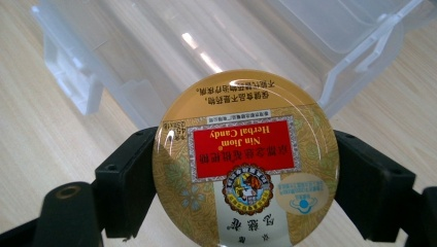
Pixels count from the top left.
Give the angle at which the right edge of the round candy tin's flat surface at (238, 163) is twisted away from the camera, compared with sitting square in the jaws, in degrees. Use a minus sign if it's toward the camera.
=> -3
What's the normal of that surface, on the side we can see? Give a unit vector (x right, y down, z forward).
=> x=-0.04, y=-0.10, z=-0.99
